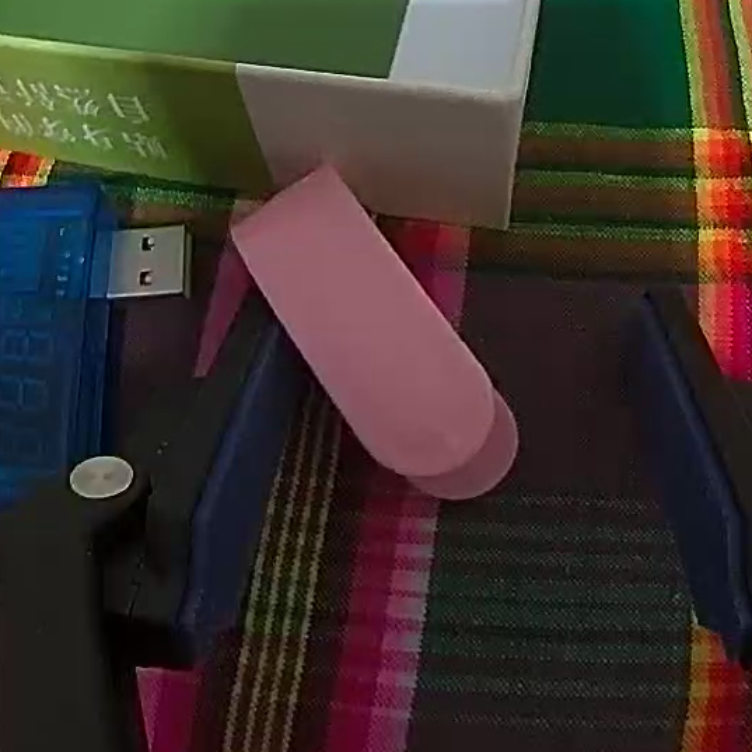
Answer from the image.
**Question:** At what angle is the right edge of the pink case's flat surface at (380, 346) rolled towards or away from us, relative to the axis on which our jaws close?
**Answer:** 4° towards

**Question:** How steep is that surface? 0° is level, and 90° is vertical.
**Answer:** 4°

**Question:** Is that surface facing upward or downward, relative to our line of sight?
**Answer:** up

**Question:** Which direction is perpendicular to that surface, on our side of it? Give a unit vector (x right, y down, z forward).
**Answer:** (-0.14, -0.27, -0.95)

